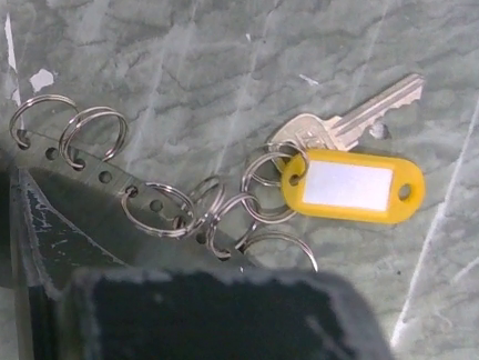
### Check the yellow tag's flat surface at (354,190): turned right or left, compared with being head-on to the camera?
right

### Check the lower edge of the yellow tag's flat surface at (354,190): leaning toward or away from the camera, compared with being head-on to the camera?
away

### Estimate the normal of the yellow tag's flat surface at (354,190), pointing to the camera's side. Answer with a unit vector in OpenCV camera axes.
(0.48, 0.19, -0.86)

